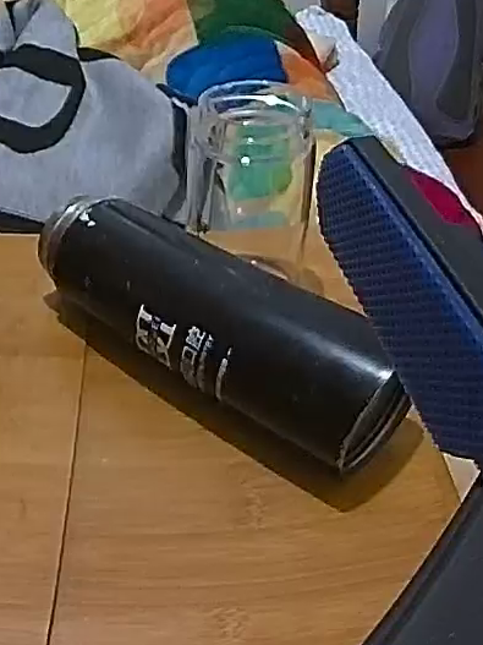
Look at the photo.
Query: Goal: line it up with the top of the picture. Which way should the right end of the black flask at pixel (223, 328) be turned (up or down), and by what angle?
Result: turn it 31 degrees up
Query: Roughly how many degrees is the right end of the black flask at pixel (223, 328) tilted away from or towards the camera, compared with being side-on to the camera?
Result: 32 degrees towards
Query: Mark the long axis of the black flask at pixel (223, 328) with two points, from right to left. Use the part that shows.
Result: (397, 427) and (52, 217)
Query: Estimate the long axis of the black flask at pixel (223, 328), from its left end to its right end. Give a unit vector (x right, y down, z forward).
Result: (0.75, 0.47, -0.48)
